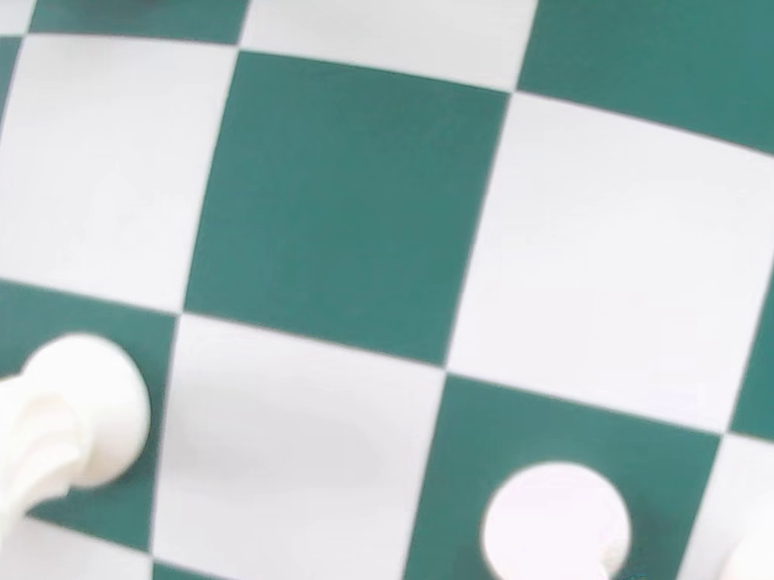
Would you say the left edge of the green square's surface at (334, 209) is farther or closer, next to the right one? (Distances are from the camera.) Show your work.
Normal (right, down, forward): (-0.16, 0.11, -0.98)
Result: Farther
